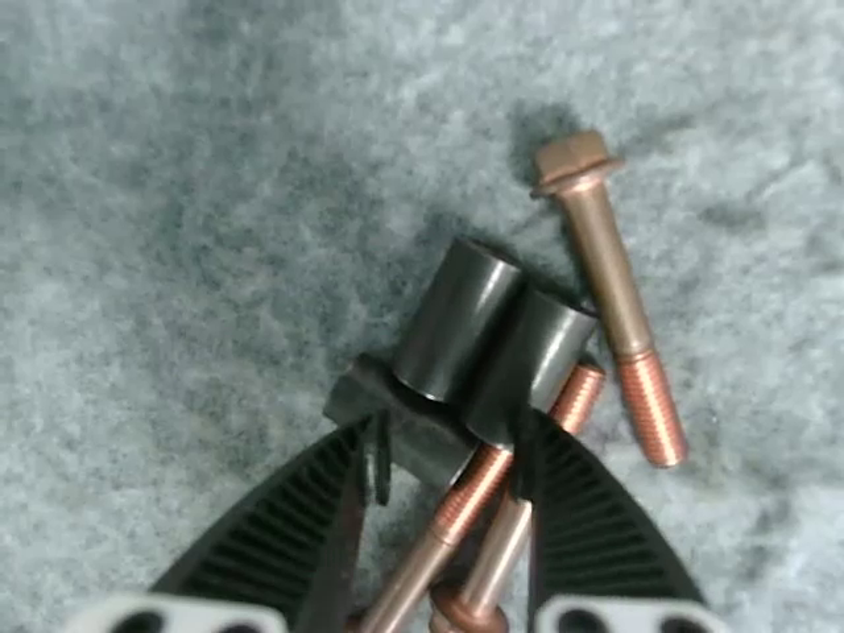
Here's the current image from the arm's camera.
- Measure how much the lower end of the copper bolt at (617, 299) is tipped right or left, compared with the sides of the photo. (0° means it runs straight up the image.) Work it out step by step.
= Ends: lower (671, 466); upper (566, 138)
Result: 18 degrees right.
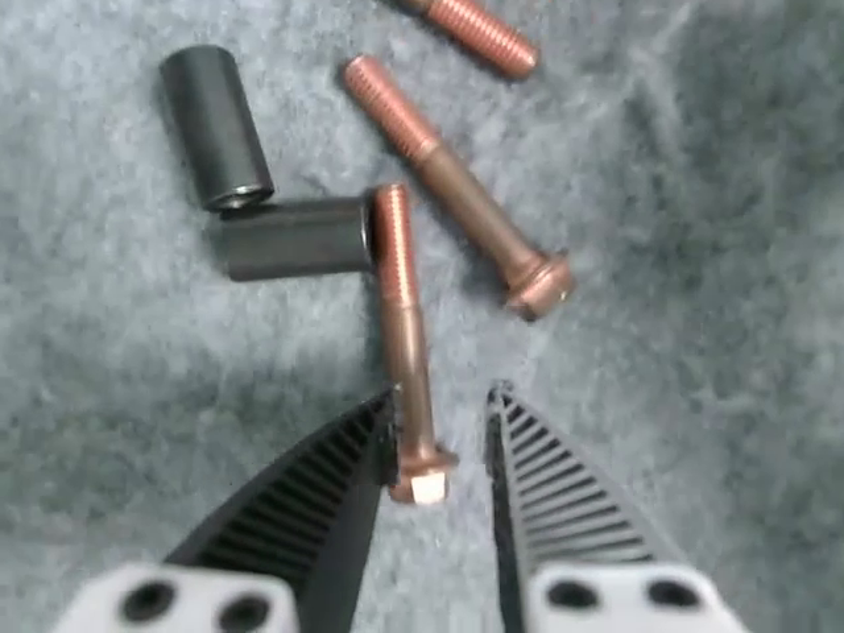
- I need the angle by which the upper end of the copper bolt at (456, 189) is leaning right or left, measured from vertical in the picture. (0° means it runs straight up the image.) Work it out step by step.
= Ends: upper (350, 62); lower (554, 307)
Result: 40 degrees left.
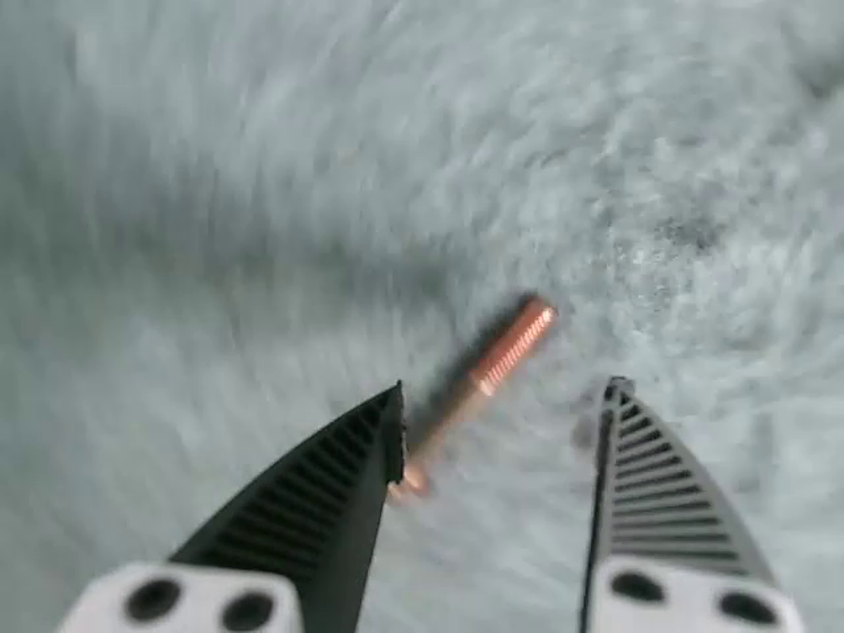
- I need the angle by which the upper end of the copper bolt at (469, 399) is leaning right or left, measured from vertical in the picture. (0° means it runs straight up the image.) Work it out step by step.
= Ends: upper (547, 302); lower (389, 497)
Result: 39 degrees right.
